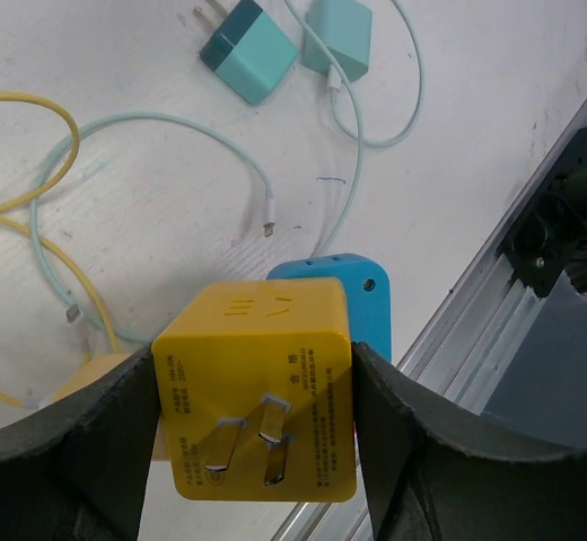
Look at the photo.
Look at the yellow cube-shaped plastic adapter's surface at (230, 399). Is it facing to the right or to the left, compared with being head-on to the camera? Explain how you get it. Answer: Normal (right, down, forward): x=-0.08, y=0.17, z=-0.98
Result: To the left
